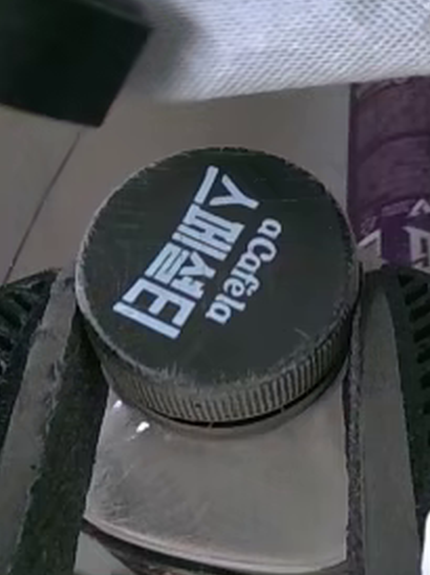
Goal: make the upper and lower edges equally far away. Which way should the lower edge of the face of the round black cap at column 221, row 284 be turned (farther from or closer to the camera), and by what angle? Turn it farther from the camera by 24°
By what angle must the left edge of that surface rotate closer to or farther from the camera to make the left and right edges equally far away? Turn it closer to the camera by 6°
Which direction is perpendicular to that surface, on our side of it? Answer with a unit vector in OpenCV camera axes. (-0.11, -0.40, -0.91)
